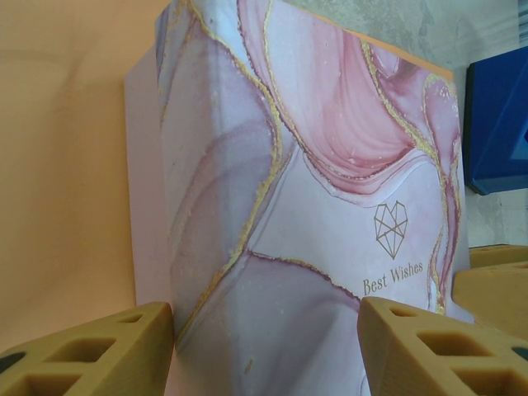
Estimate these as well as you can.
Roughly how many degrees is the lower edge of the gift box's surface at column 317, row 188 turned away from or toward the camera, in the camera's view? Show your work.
Normal (right, down, forward): (0.65, -0.04, -0.76)
Result: toward the camera by 5 deg
